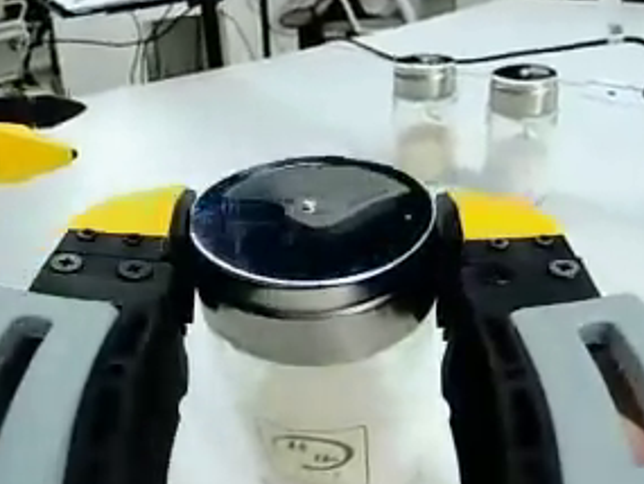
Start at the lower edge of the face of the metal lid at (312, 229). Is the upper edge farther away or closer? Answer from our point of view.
farther away

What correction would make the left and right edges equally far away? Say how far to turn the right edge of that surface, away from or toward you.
turn it 2 degrees away from me

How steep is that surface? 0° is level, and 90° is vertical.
11 degrees

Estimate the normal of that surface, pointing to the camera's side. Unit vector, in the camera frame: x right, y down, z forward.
[-0.02, -0.68, -0.74]

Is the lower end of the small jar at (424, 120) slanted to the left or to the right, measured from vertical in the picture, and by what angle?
0 degrees

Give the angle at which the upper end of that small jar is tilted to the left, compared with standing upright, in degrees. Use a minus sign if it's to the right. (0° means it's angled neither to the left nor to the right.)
0

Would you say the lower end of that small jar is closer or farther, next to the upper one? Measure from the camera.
farther

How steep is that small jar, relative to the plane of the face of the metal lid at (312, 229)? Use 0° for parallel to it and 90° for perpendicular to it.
76 degrees

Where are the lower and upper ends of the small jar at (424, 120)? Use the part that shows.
(423, 184) and (423, 56)

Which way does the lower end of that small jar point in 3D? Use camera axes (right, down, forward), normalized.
[0.05, 0.83, 0.55]

